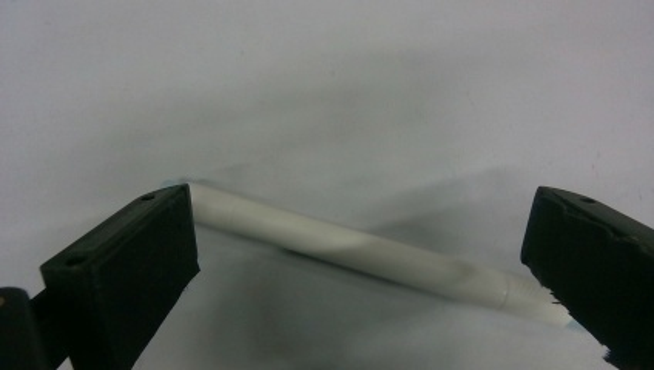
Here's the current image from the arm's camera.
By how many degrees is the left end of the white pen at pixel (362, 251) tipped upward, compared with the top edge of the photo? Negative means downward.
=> 16
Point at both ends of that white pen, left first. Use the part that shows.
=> (184, 198) and (572, 313)
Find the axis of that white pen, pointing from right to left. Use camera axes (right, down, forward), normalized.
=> [-0.96, -0.27, 0.09]
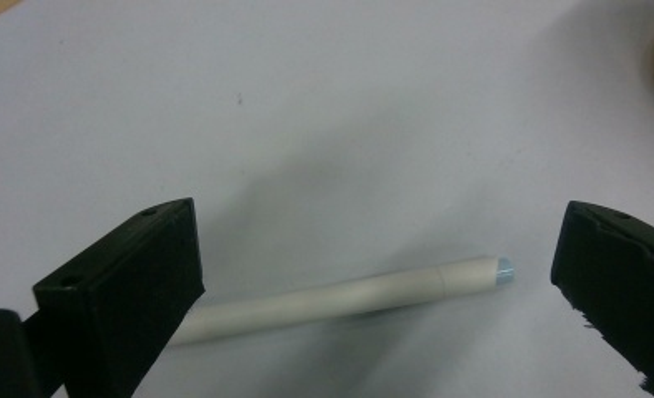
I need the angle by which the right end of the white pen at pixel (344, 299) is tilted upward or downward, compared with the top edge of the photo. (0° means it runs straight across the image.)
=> 10° up.
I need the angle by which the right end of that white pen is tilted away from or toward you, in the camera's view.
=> 3° toward.
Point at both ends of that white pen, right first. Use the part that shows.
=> (513, 269) and (169, 329)
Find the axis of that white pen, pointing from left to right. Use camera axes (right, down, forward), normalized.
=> [0.98, -0.18, -0.05]
